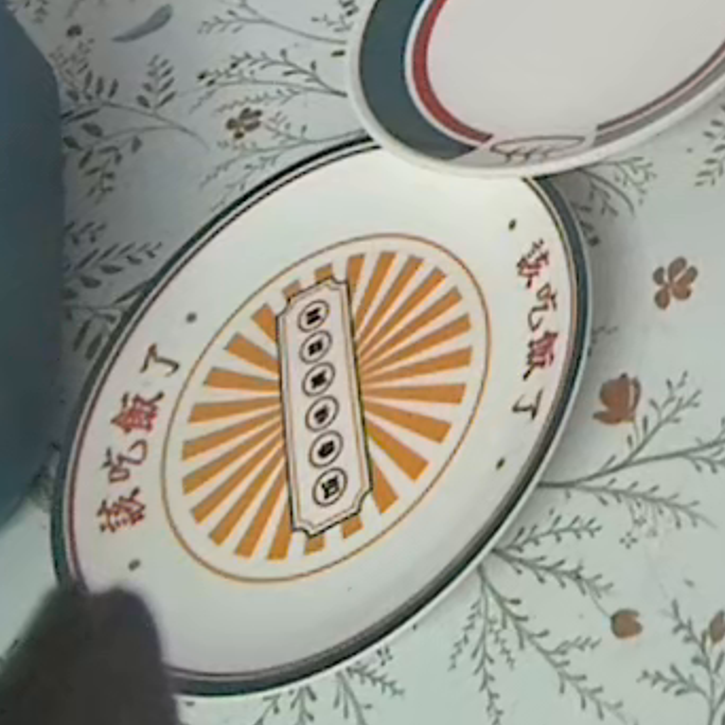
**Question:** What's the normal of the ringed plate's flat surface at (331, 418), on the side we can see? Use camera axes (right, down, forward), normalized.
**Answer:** x=-0.45, y=-0.49, z=-0.74

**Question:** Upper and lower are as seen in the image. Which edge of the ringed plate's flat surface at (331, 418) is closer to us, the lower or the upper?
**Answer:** The lower edge.

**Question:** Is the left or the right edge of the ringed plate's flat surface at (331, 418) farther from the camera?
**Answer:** The left edge.

